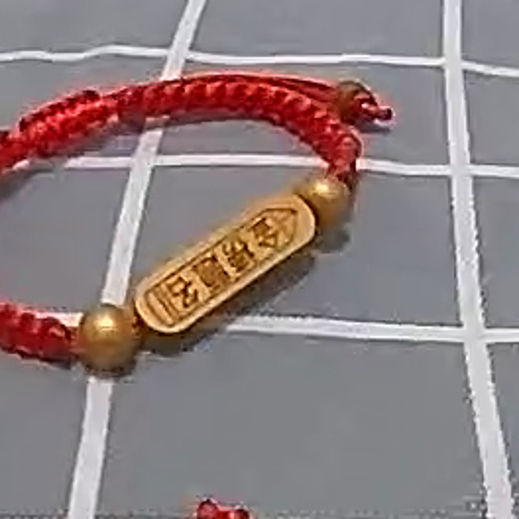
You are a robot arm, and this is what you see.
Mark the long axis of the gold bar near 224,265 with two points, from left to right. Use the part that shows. 139,324 and 310,208
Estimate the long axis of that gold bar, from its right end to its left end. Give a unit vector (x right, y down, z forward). [-0.72, 0.50, -0.48]
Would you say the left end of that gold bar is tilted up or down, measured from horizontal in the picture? down
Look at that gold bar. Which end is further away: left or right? the right end
